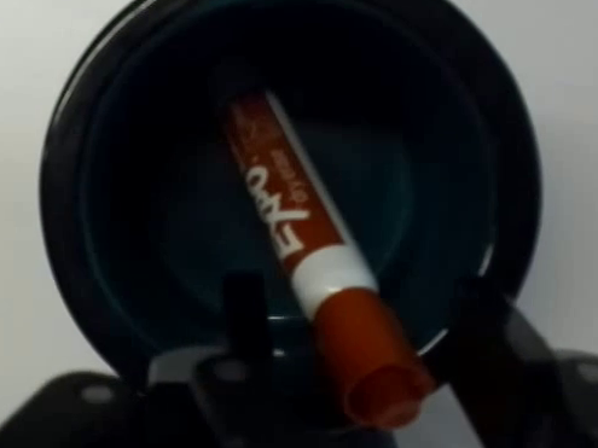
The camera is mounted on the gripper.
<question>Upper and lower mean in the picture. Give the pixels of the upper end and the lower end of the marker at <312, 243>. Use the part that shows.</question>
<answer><227, 64> and <399, 427></answer>
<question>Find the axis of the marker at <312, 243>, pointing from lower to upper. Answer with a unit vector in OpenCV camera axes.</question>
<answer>(-0.30, -0.66, 0.69)</answer>
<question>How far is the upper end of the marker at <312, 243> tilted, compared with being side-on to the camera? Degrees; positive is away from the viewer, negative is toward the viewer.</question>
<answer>45</answer>
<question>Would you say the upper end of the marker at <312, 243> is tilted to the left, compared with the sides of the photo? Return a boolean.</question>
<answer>true</answer>
